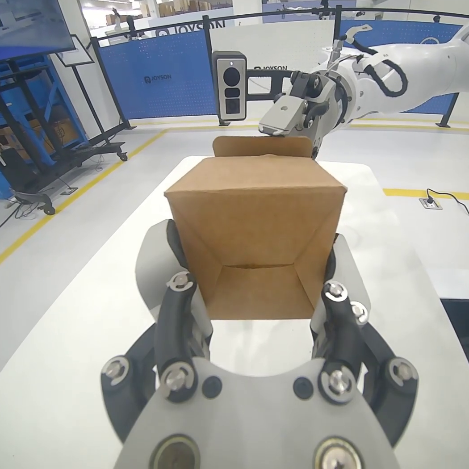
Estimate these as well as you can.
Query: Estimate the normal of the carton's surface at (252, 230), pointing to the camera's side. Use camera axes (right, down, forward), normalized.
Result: [-0.10, 0.48, -0.87]
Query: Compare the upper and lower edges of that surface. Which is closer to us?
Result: the upper edge
